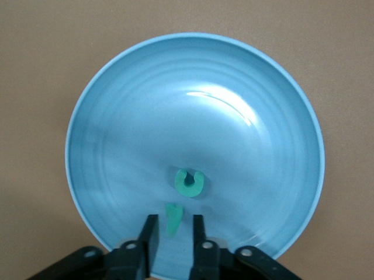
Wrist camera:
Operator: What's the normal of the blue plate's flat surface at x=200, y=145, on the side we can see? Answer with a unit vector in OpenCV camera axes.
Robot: x=-0.10, y=0.16, z=-0.98
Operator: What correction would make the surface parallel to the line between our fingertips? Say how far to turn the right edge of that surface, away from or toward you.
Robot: turn it 5° away from me
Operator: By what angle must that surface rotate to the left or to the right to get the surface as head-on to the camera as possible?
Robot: turn it 2° right
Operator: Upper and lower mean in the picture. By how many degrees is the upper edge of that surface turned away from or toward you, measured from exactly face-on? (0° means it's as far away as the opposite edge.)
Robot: 11° toward
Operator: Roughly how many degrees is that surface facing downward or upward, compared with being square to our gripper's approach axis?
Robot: 5° down
